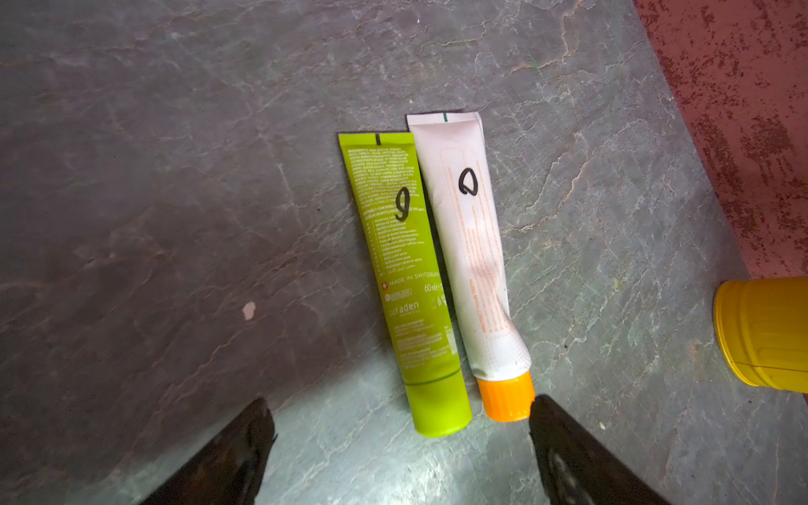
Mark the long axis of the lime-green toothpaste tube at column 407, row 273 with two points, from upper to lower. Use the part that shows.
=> column 372, row 125 and column 445, row 435
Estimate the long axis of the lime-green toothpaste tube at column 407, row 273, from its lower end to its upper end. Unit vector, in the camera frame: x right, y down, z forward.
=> (-0.24, -0.94, 0.26)
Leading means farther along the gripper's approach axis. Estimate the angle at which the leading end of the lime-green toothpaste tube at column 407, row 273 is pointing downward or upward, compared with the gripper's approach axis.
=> Upward by 47 degrees
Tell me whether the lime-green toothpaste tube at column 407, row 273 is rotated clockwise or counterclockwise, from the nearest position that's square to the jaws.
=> Counterclockwise
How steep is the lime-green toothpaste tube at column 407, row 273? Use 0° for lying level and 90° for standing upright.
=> 8 degrees
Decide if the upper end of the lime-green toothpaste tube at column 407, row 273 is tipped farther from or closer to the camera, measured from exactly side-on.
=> Farther from the camera
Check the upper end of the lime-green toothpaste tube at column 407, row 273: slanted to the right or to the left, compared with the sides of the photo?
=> To the left
